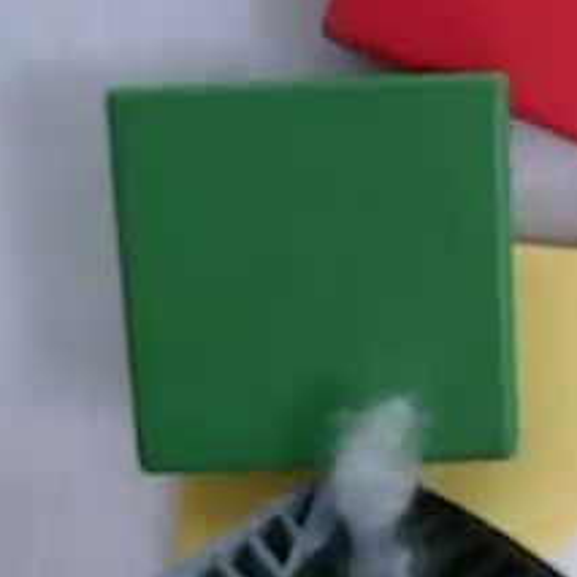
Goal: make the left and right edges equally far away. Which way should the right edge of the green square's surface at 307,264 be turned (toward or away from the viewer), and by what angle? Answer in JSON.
{"turn": "away", "degrees": 5}
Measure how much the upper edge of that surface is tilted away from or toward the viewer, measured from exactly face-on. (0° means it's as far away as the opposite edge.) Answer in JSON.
{"direction": "toward", "degrees": 8}
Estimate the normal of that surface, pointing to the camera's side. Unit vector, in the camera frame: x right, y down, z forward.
[-0.10, 0.16, -0.98]
